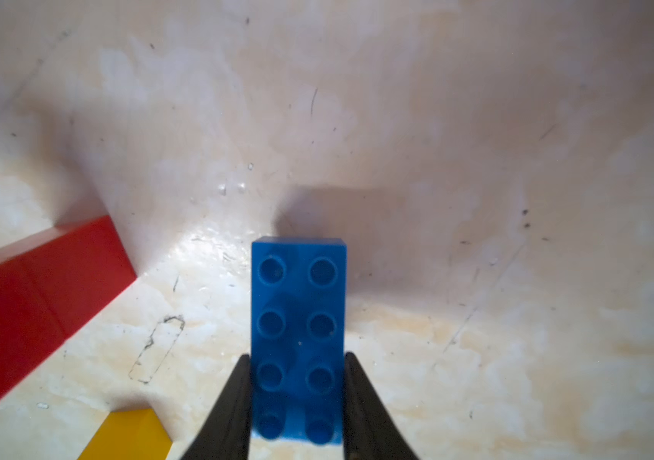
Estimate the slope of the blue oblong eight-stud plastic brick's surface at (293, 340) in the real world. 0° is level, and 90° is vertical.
18°.
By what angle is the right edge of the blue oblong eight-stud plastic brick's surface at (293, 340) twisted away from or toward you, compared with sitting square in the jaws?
Toward by 5°.
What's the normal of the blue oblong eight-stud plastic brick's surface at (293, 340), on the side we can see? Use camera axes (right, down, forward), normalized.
x=0.06, y=0.06, z=-1.00
